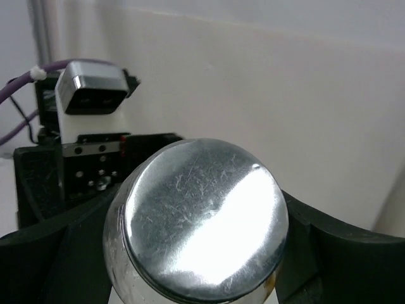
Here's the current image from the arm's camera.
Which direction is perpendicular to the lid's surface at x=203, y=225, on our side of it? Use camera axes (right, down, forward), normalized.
[0.16, -0.49, -0.85]
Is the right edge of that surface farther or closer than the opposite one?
farther
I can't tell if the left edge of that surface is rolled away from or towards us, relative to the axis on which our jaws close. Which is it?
towards
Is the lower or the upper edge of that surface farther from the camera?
upper
